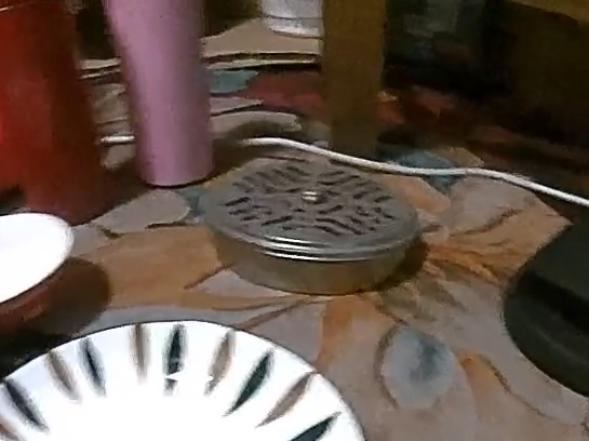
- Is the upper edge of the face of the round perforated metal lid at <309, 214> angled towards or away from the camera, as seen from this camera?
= Away
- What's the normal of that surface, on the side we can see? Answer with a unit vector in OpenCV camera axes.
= x=0.03, y=-0.88, z=-0.48
